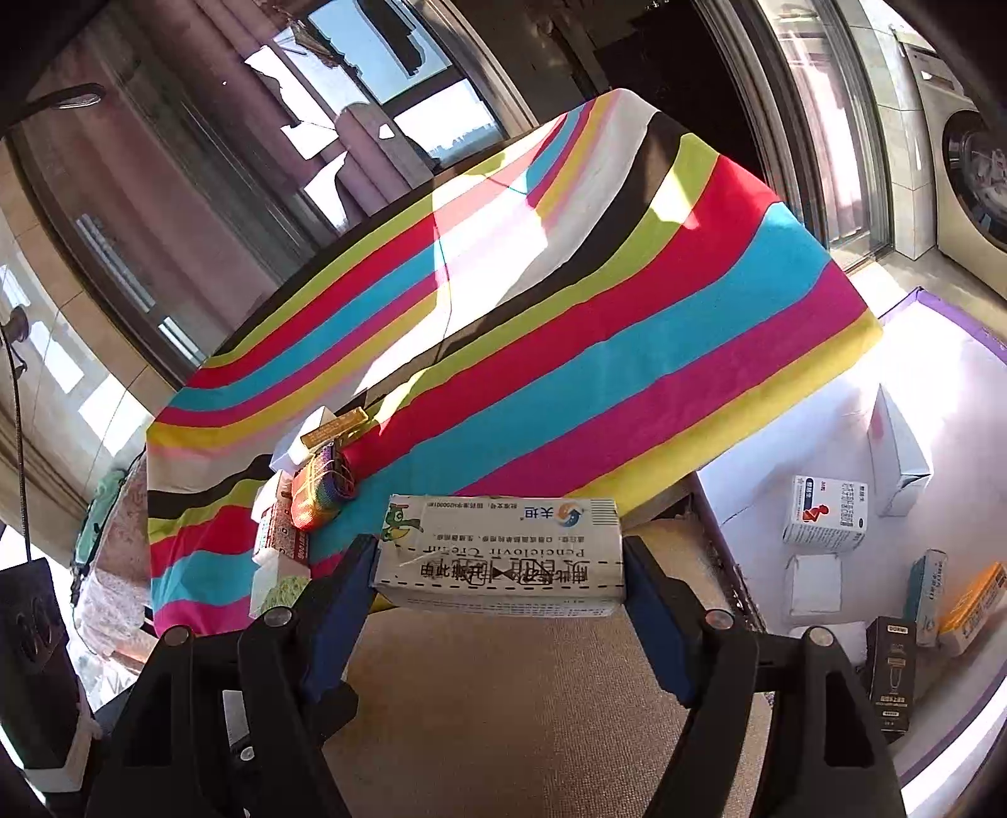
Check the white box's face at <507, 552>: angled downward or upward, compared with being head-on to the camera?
Up.

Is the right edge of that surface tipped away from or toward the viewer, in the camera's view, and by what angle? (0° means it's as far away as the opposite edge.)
Toward by 3°.

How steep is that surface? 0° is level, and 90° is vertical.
26°.

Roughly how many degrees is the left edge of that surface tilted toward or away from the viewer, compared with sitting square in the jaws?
Away by 4°.

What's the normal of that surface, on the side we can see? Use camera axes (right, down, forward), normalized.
[-0.05, -0.67, -0.74]

